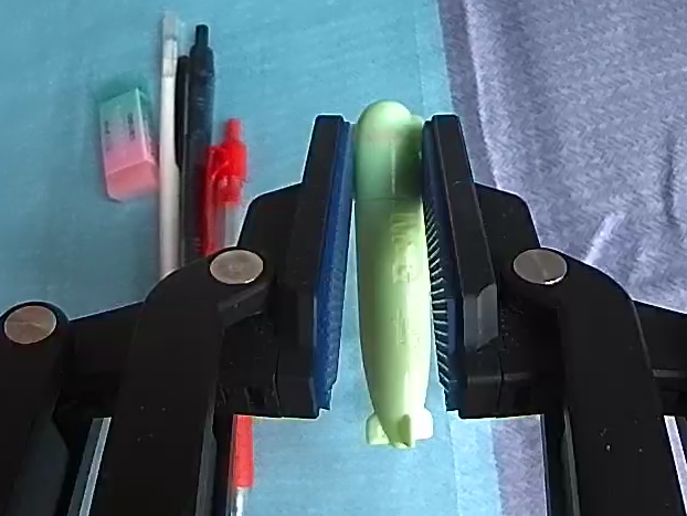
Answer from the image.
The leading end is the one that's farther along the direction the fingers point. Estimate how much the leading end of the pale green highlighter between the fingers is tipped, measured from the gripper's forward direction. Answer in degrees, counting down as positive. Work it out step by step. Ends: upper (383, 102); lower (401, 447)
Axis, lower to upper (right, down, forward): (-0.04, -0.99, -0.09)
Fingers: (0.06, -0.64, 0.76)
Result: -55
